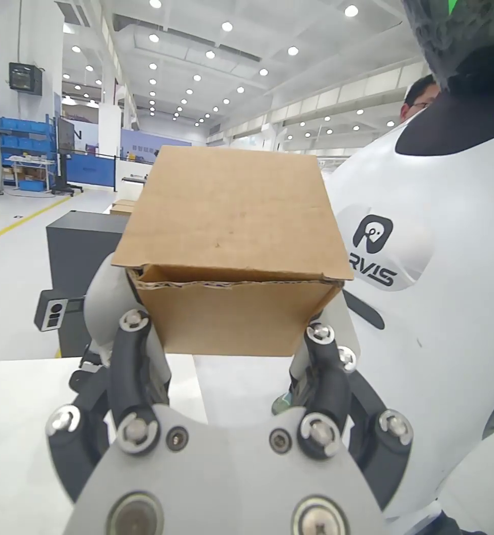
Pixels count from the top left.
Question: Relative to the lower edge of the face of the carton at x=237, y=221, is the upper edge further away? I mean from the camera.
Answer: yes

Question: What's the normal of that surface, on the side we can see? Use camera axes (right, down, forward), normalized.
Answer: x=0.10, y=-0.57, z=-0.82

